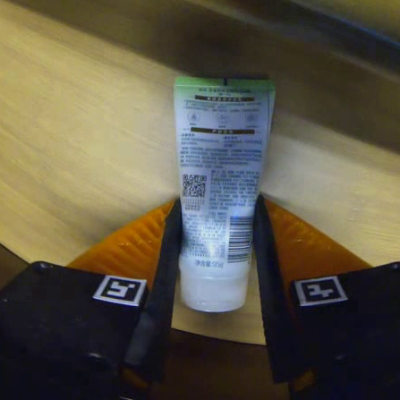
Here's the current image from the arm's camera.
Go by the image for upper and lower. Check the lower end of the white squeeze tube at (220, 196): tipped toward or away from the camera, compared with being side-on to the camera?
Away from the camera.
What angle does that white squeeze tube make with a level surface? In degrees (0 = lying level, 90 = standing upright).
13 deg.
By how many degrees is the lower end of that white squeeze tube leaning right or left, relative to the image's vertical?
3 deg left.
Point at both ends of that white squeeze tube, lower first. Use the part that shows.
(213, 313) and (226, 77)
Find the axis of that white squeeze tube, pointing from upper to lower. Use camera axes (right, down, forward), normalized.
(-0.03, 0.90, 0.44)
